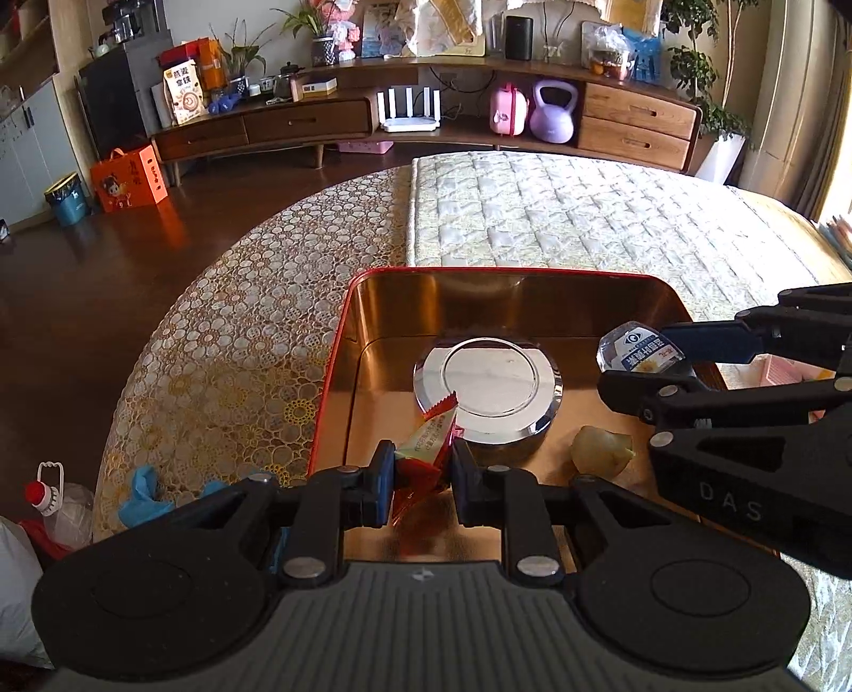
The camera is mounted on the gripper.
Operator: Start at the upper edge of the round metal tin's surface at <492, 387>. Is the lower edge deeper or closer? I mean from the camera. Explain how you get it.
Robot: Normal (right, down, forward): (-0.04, -0.66, -0.75)
Result: Closer.
